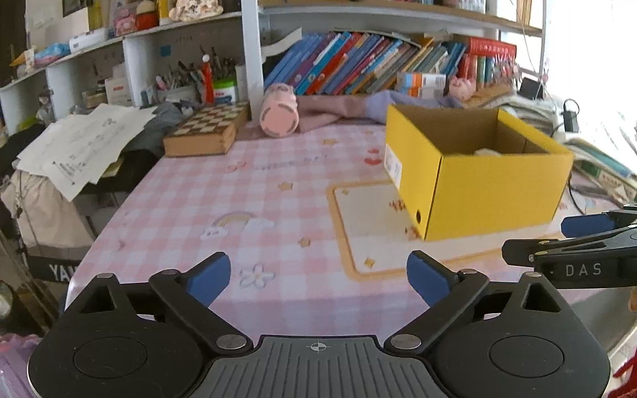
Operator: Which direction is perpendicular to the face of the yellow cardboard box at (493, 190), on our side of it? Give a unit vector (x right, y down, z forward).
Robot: x=0.06, y=0.54, z=-0.84
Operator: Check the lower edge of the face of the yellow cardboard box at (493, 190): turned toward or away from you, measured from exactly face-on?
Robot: away from me
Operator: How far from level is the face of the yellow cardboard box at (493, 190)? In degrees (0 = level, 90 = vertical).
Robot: 90°
